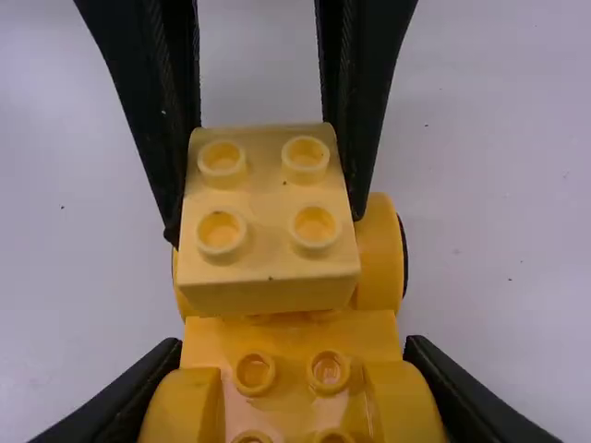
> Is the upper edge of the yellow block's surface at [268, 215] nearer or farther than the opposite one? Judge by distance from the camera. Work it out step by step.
Normal (right, down, forward): x=0.01, y=-0.48, z=-0.88
Result: Farther.
